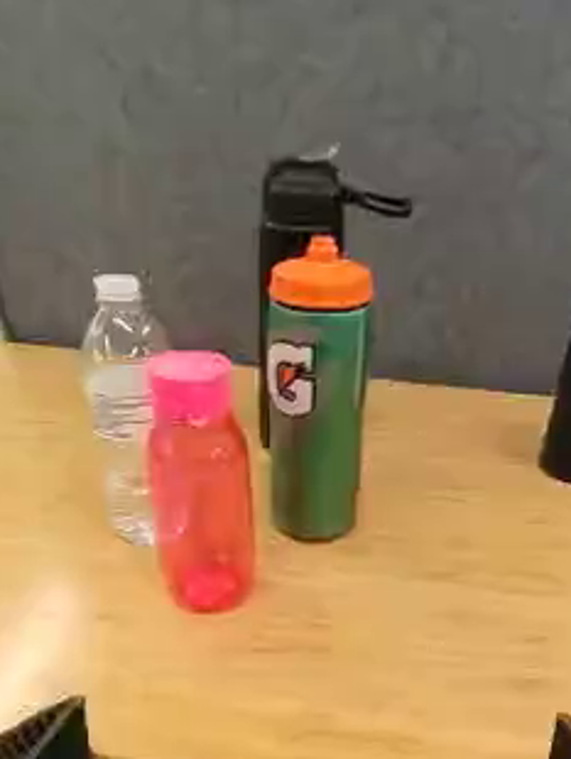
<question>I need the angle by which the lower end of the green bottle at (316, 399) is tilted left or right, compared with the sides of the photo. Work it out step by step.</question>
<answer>Ends: lower (314, 540); upper (319, 236)
Result: 1 degree left</answer>
